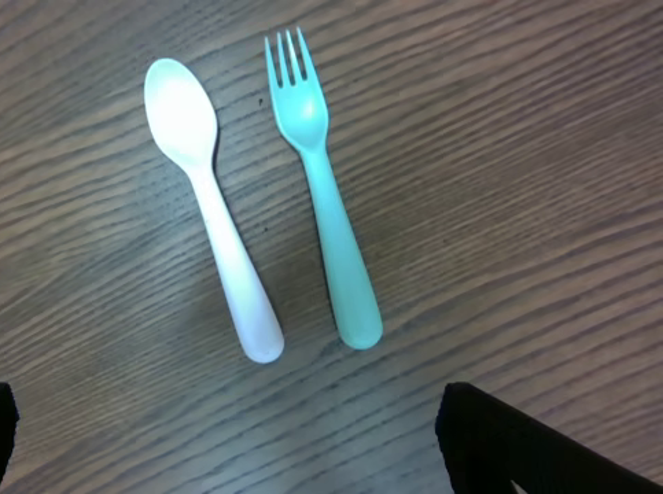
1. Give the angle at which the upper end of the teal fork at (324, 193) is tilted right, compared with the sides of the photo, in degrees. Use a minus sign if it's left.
-16
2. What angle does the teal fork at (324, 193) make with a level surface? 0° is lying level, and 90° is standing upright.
1°
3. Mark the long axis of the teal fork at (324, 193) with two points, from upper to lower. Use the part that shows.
(278, 33) and (366, 348)
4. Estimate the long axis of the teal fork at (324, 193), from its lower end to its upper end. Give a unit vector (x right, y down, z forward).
[-0.26, -0.96, -0.13]
